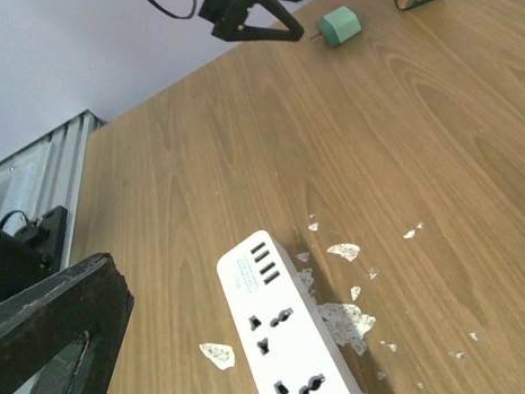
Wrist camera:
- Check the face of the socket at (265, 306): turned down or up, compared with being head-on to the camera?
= up
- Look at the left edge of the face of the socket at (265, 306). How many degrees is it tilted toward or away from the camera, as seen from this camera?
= away by 31°
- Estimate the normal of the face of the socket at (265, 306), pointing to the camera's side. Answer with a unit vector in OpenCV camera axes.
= [-0.48, -0.56, -0.67]
